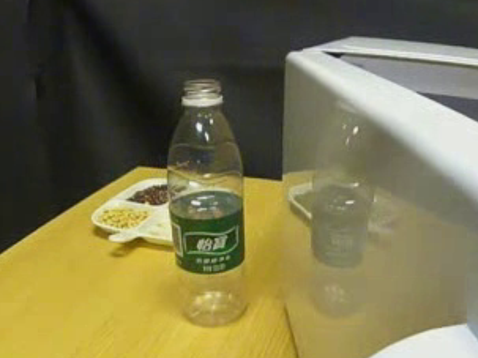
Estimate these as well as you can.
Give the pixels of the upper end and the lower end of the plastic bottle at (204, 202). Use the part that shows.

(200, 79) and (215, 325)

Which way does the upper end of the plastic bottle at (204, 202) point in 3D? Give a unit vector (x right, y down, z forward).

(-0.04, -0.99, -0.15)

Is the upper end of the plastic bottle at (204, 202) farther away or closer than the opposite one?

Closer

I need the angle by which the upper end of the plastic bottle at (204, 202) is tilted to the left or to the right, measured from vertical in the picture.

To the left by 4°

